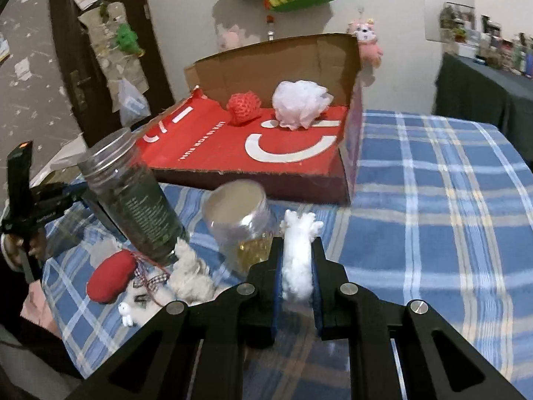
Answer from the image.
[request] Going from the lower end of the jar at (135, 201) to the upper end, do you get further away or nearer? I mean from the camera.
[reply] Nearer
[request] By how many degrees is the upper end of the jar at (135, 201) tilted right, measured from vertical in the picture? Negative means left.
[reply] -31
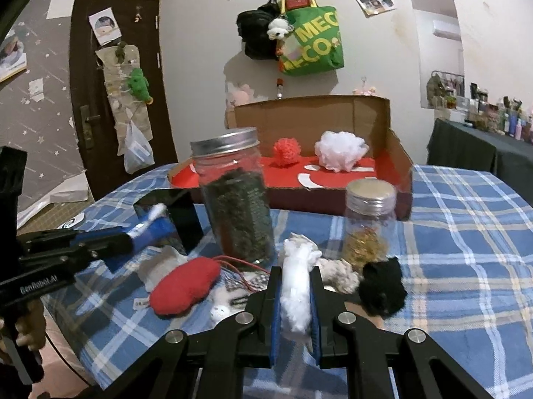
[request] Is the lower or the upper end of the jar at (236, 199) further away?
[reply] Lower
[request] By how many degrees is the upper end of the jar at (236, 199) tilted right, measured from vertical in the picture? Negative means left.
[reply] -11
